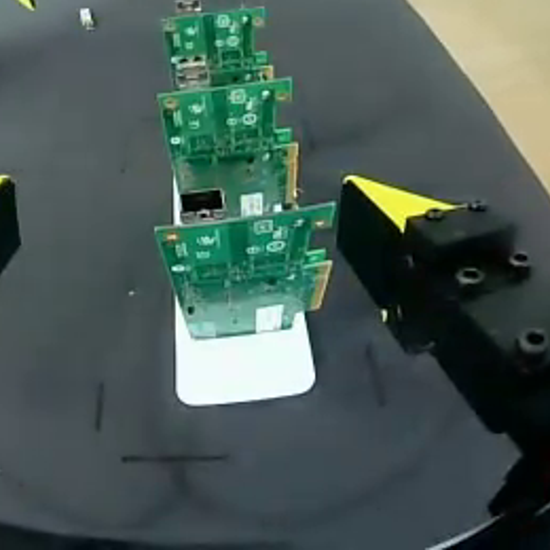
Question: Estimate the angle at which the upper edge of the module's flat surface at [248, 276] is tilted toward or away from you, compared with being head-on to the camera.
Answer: toward by 61 degrees

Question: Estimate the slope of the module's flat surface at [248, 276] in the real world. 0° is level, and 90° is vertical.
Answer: 89 degrees

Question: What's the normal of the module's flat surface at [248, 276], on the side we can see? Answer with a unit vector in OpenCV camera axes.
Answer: x=0.17, y=0.87, z=-0.47

